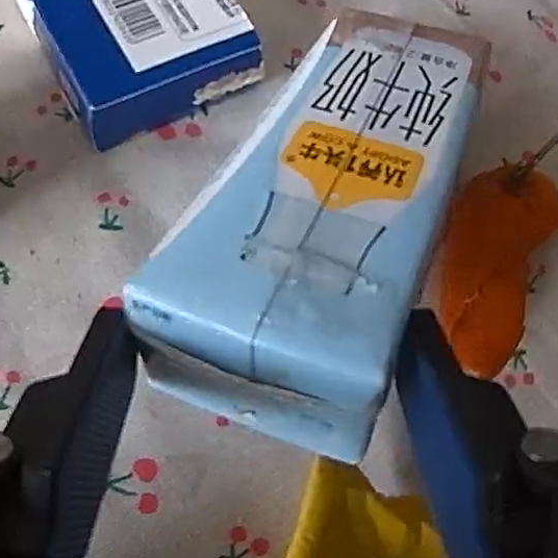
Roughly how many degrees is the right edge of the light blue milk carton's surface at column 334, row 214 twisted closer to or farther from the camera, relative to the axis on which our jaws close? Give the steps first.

Normal (right, down, forward): x=0.00, y=-0.57, z=-0.82
Line between the fingertips: x=1.00, y=0.00, z=0.04
Result: 2 degrees closer

